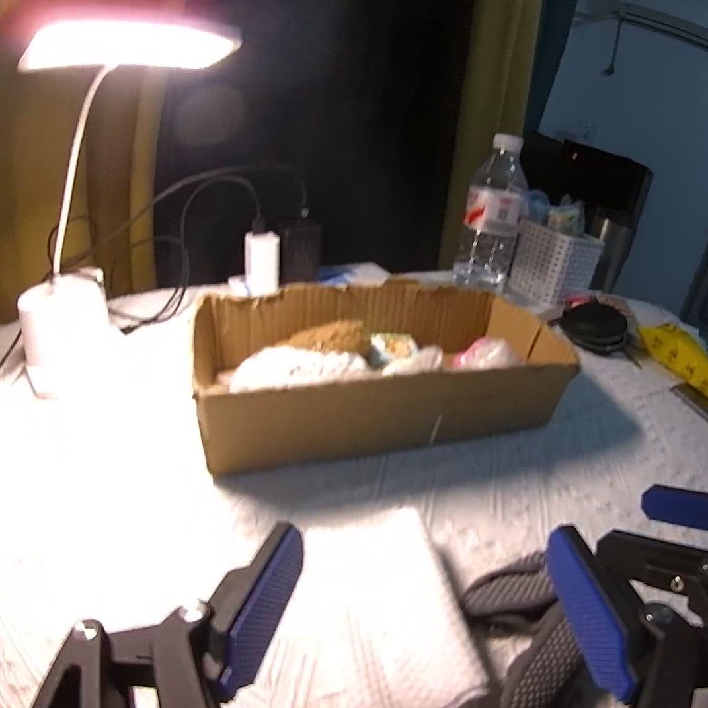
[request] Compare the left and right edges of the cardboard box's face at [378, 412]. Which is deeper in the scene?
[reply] The right edge.
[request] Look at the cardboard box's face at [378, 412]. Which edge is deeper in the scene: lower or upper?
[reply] The lower edge.
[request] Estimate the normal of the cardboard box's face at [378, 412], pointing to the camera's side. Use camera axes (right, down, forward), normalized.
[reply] x=0.25, y=0.63, z=-0.73
